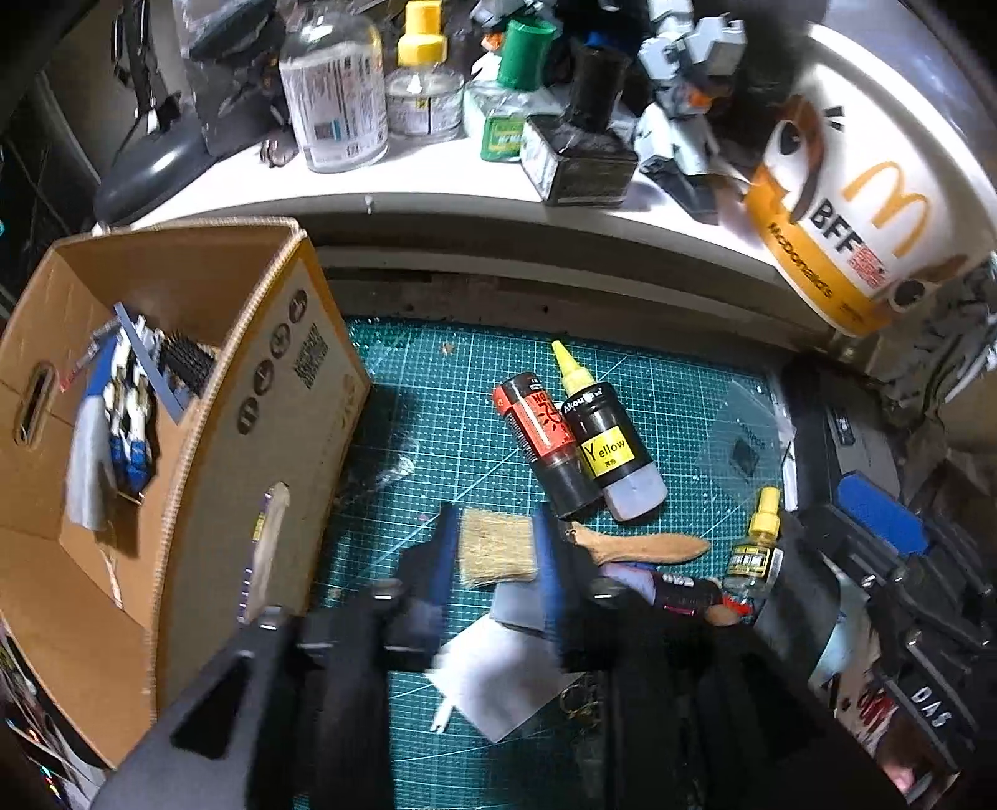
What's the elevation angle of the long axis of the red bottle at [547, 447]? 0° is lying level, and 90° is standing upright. 6 deg.
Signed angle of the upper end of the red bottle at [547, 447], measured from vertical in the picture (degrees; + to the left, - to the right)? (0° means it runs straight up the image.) 28
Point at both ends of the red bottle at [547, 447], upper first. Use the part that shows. [510, 376] and [584, 517]
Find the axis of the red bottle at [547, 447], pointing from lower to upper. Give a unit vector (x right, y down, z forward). [-0.46, -0.87, 0.19]
